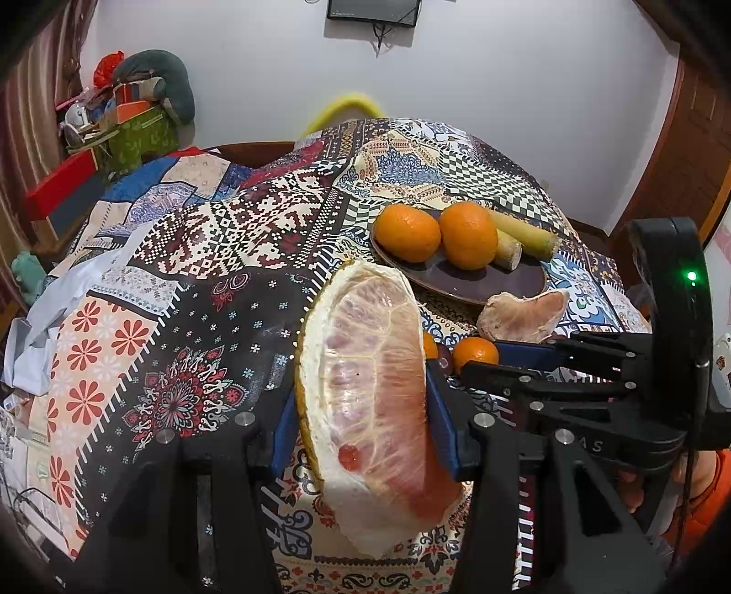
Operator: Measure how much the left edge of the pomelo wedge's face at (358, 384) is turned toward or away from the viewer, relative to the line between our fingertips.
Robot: toward the viewer by 18 deg
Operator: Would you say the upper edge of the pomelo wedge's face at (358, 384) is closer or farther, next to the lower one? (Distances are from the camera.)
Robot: farther
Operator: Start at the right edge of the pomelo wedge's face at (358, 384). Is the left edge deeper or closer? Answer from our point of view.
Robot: closer
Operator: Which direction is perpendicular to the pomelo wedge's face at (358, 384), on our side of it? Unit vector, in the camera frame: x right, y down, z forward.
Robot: [0.33, -0.44, -0.84]
